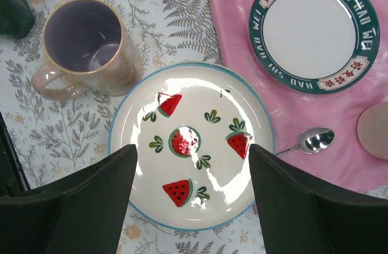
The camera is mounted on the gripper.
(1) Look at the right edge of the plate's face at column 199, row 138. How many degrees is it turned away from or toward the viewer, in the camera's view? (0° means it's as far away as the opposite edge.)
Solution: away from the viewer by 4°
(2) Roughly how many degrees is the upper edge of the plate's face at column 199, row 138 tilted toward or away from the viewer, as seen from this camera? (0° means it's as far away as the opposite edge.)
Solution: away from the viewer by 4°
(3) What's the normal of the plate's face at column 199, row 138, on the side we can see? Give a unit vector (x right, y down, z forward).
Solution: (0.04, -0.12, -0.99)
